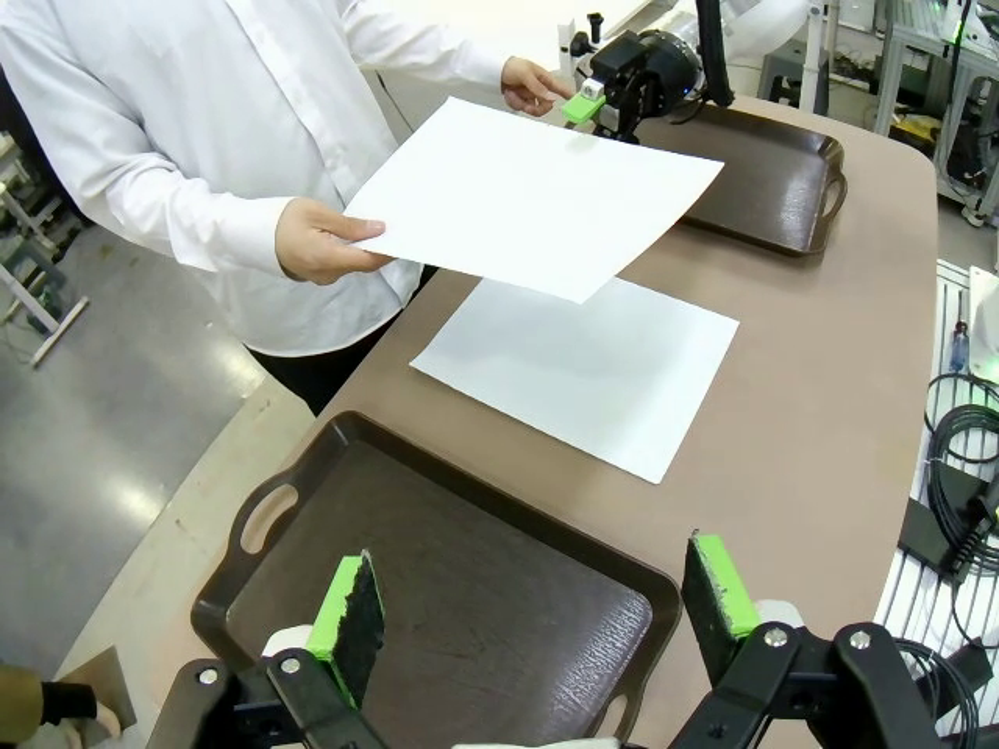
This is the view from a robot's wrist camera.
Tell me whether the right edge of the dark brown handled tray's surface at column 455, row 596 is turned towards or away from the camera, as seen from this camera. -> Towards the camera.
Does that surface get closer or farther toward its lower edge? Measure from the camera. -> Closer.
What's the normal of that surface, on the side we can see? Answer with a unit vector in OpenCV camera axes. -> (-0.17, -0.57, -0.80)
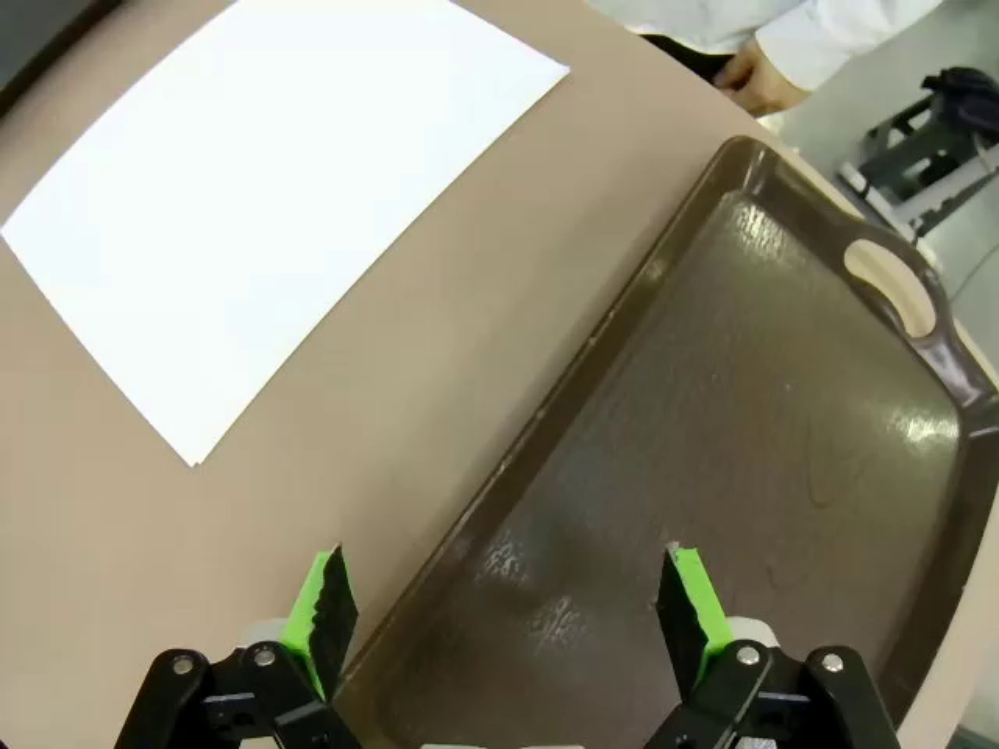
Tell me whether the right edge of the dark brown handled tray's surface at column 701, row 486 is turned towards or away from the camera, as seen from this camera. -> Away from the camera.
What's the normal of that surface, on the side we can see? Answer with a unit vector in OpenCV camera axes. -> (0.12, -0.20, -0.97)
